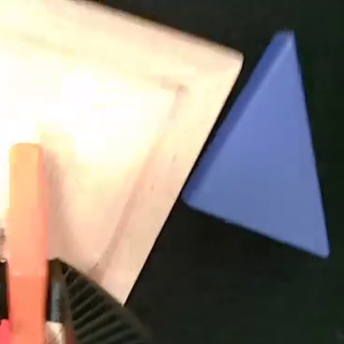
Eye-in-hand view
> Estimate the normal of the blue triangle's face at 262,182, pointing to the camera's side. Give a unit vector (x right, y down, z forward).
(0.22, 0.35, -0.91)
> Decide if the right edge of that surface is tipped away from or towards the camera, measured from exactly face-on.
Away
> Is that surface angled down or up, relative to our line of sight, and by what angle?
Down by 24°
